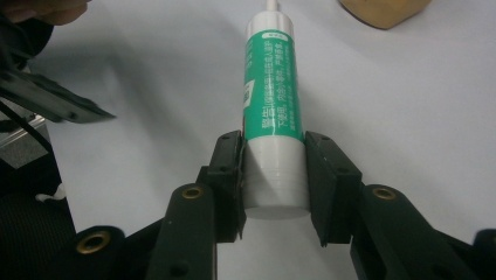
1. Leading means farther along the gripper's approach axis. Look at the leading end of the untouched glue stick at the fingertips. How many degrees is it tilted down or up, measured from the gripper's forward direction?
up by 46°
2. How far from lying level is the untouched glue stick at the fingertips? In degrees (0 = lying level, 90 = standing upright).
1°
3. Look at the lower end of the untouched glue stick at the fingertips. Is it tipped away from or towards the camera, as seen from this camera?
towards
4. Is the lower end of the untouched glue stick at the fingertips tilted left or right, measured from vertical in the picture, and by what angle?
right by 3°
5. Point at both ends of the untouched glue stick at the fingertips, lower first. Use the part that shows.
(276, 218) and (266, 0)
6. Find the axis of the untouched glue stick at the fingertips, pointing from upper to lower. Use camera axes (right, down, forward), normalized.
x=0.00, y=0.89, z=-0.45
